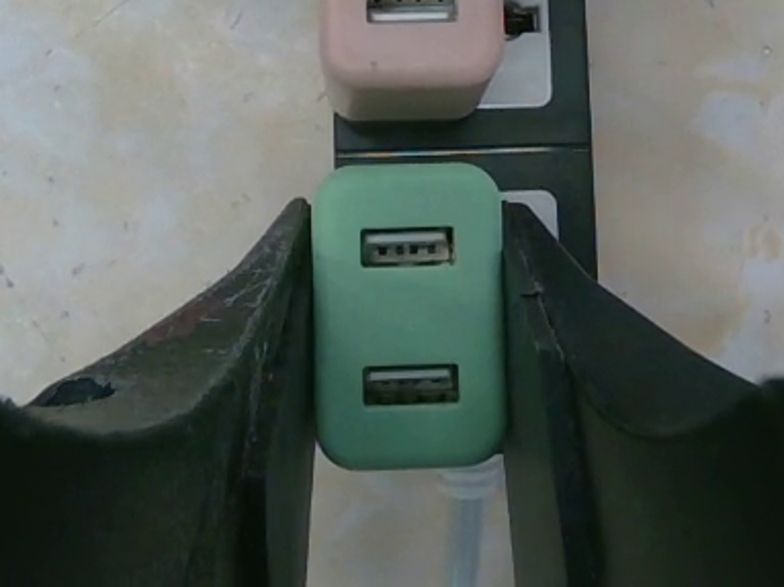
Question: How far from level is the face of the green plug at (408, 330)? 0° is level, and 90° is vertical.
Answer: 4°

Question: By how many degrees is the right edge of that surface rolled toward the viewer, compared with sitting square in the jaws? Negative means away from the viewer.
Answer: -2

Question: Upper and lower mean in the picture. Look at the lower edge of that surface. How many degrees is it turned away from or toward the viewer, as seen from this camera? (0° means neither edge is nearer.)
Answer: away by 7°

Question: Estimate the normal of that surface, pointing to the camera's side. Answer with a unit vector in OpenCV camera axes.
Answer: x=-0.01, y=0.09, z=-1.00

